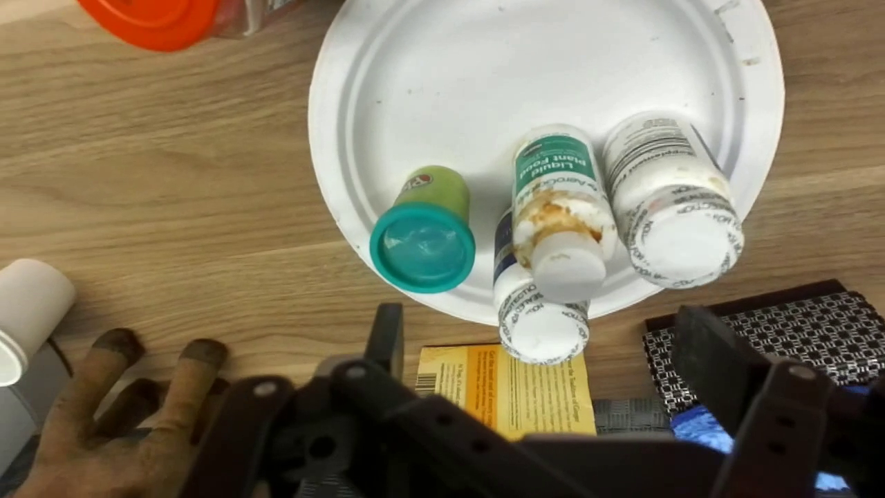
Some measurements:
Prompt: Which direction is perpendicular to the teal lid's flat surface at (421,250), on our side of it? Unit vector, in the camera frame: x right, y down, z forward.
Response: [-0.13, 0.63, -0.76]

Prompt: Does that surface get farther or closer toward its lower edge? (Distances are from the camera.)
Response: Farther

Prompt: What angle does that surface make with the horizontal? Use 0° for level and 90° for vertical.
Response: 3°

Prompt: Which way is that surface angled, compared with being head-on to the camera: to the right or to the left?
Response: Left

